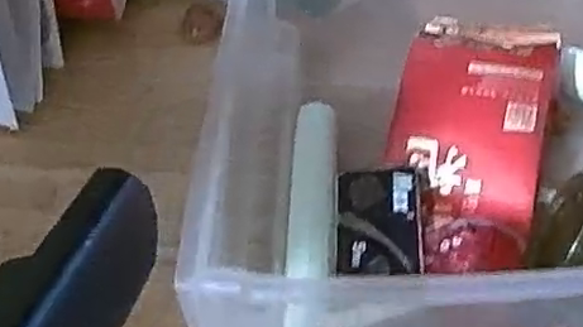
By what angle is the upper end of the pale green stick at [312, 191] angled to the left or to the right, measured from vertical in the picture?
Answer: Right by 2 degrees.
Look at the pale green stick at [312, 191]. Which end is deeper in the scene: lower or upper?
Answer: Upper.
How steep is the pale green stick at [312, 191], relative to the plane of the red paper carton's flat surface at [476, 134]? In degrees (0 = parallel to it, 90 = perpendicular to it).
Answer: 17 degrees.
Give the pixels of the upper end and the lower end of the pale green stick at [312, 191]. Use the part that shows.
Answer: [316, 101] and [310, 280]
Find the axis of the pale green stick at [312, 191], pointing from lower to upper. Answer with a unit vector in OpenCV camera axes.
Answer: x=0.06, y=-0.77, z=0.64
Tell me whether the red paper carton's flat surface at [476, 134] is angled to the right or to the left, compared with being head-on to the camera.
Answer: Left.
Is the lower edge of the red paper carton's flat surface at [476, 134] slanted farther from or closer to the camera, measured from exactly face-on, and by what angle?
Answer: Closer by 23 degrees.
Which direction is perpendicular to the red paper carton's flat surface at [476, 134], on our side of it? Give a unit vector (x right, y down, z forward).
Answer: x=-0.35, y=-0.36, z=-0.86
